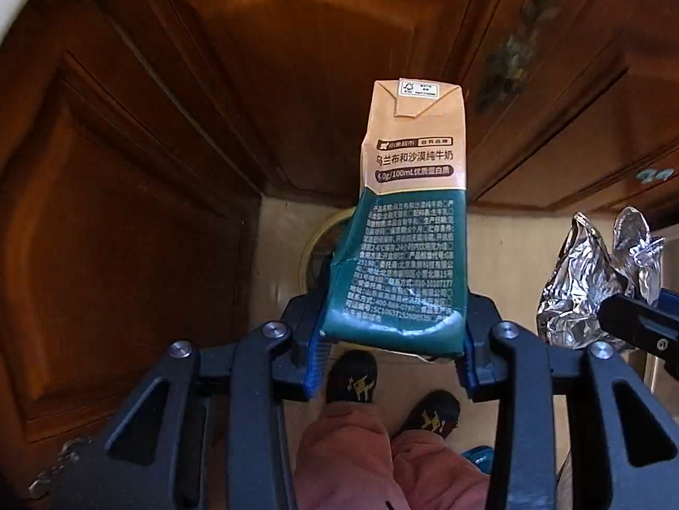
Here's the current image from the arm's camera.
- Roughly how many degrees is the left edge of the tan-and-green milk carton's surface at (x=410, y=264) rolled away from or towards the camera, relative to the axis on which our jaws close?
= Away from the camera by 7 deg
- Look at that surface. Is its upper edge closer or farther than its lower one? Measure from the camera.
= Farther
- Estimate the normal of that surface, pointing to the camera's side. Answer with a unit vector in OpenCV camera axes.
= (-0.26, -0.39, -0.88)
